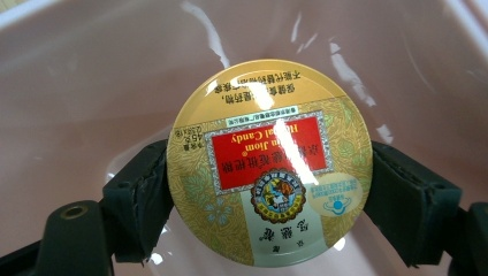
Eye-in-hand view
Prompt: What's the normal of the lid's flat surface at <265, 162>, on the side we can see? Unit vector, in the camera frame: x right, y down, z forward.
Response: [0.05, -0.03, -1.00]

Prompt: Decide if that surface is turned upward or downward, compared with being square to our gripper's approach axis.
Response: Upward

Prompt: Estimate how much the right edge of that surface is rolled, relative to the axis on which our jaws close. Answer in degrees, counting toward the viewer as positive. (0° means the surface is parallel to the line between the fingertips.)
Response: -2

